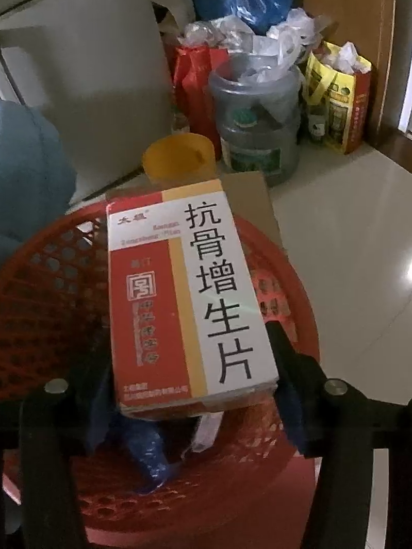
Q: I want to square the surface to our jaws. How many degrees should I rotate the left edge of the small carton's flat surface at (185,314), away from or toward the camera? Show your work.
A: Normal (right, down, forward): (-0.08, -0.49, -0.87)
Line between the fingertips: (1.00, 0.00, 0.06)
Result: Turn it toward the camera by 7°.
